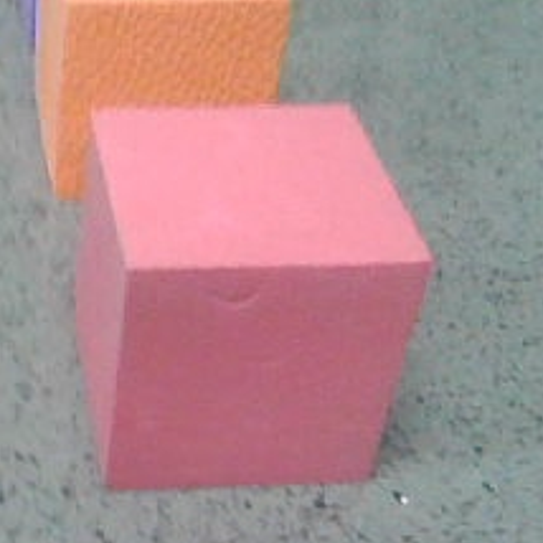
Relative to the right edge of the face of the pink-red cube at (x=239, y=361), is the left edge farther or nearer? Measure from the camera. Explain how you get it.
Normal (right, down, forward): (0.18, 0.59, -0.79)
Result: nearer
